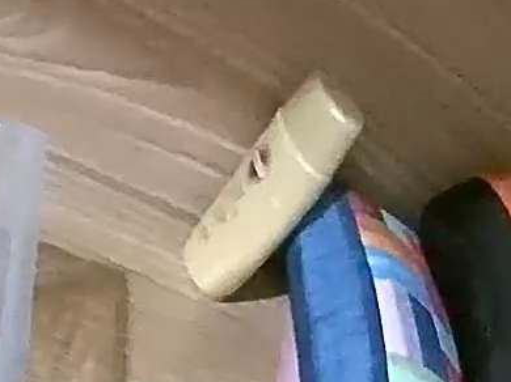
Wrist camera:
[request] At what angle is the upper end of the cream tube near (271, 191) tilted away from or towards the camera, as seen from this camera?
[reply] towards the camera by 26°
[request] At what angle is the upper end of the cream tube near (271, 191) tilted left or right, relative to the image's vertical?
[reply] right by 37°
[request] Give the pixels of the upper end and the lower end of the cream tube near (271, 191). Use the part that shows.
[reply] (340, 92) and (196, 286)
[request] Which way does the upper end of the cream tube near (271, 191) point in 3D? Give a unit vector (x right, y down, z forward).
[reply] x=0.56, y=-0.70, z=-0.44
